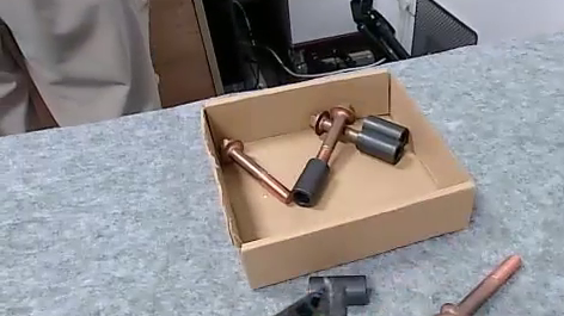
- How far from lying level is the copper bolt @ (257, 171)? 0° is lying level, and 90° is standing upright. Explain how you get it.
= Ends: right (291, 200); left (222, 141)
Axis, left to right (right, down, forward): (0.65, 0.54, -0.53)
Up: (-0.19, -0.77, -0.60)
Result: 13 deg.
